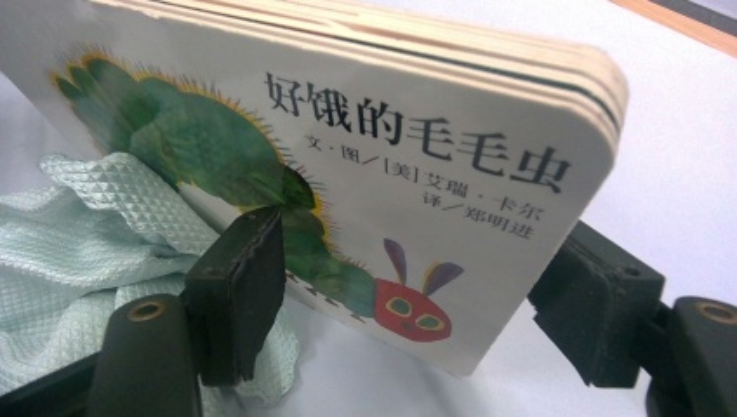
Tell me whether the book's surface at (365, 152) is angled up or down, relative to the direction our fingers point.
down
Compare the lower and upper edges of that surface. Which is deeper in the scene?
lower
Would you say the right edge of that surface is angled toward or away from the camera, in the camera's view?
toward
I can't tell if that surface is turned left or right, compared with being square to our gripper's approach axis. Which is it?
left
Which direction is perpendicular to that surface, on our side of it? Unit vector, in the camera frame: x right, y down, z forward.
x=-0.45, y=0.70, z=-0.55
